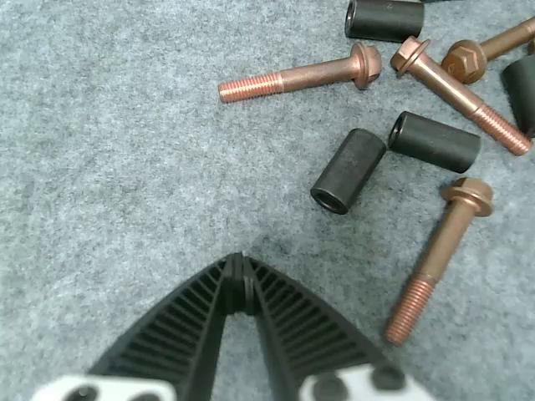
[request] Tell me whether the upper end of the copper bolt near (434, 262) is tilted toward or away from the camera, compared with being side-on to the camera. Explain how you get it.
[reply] Ends: upper (478, 179); lower (392, 343)
Axis, lower to upper (right, down, forward): x=0.53, y=-0.82, z=0.19
Result: Away
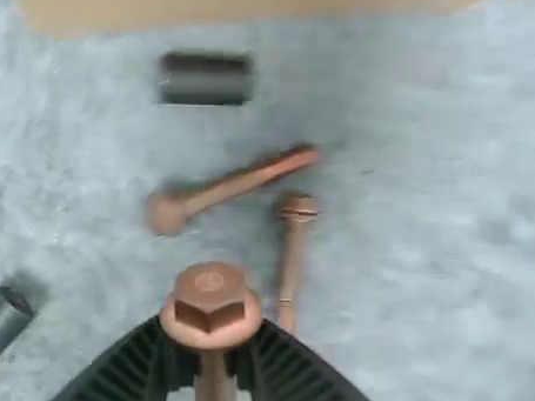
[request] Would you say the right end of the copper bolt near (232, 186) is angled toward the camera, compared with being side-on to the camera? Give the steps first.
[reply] Ends: right (317, 150); left (148, 222)
Axis, left to right (right, down, forward): x=0.84, y=-0.37, z=0.38
Result: No
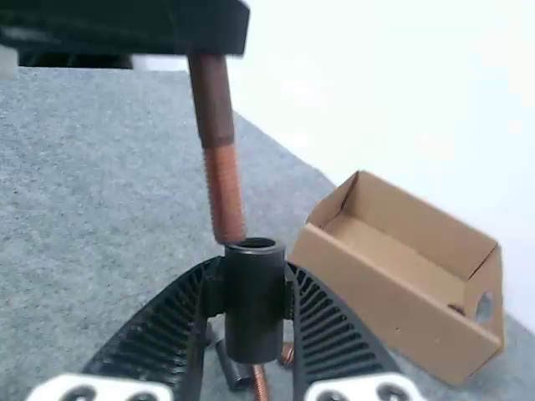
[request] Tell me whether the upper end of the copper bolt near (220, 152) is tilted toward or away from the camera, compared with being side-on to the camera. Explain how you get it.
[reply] Ends: upper (207, 53); lower (231, 243)
Axis, lower to upper (right, down, forward): x=-0.05, y=-0.85, z=-0.52
Result: Toward
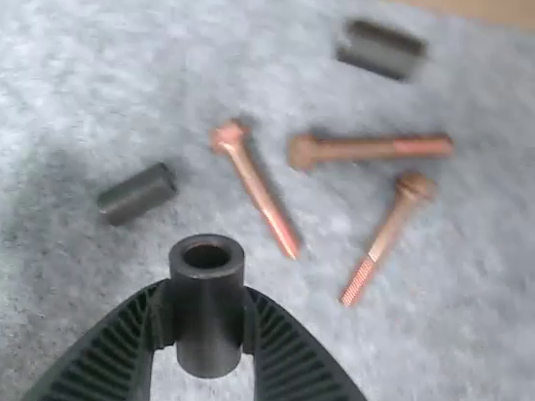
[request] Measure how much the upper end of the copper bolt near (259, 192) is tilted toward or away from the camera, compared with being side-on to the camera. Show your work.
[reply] Ends: upper (221, 125); lower (297, 257)
Axis, lower to upper (right, down, forward): x=-0.48, y=-0.83, z=-0.30
Result: Toward by 16 degrees
